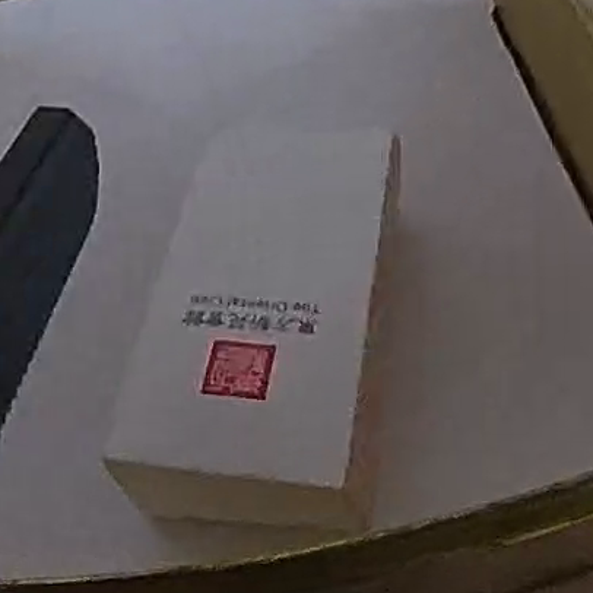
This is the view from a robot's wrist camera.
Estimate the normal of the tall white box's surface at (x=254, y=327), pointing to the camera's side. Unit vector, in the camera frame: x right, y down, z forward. [-0.19, -0.53, -0.82]
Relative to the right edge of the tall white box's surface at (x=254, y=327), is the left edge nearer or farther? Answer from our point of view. farther
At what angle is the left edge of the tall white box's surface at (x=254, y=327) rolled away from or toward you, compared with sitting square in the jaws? away by 8 degrees
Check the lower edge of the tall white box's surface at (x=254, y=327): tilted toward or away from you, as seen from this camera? toward
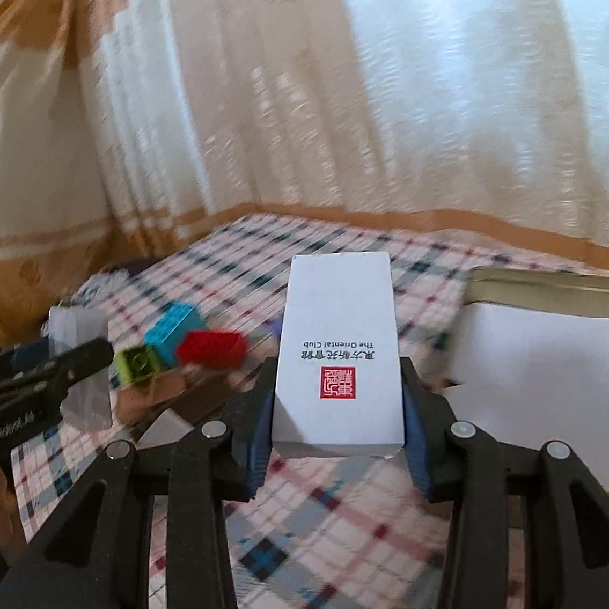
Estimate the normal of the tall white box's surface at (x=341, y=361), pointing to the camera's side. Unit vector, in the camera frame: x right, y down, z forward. [-0.13, -0.53, -0.84]
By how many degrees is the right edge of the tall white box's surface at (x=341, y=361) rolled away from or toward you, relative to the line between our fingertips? toward by 3 degrees
